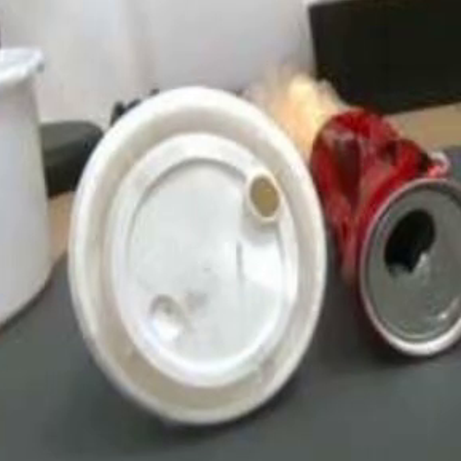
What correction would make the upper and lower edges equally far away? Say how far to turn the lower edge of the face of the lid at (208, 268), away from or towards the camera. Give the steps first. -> Normal (right, down, forward): x=0.08, y=-0.05, z=-1.00
Result: turn it 1 degree away from the camera
